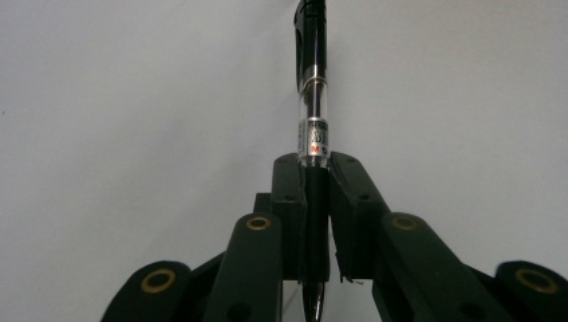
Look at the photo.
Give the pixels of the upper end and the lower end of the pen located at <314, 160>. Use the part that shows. <311, 0> and <317, 321>
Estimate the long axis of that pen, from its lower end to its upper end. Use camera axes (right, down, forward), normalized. [0.01, -0.97, 0.23]
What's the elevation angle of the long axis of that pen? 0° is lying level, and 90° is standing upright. 10°.
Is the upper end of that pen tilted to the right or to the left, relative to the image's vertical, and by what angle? 1° to the left.
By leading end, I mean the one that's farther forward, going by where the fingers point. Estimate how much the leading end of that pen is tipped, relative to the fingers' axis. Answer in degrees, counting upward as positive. 59
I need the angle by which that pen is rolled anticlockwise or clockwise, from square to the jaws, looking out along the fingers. 0°.
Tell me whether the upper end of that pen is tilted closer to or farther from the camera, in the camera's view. Farther from the camera.
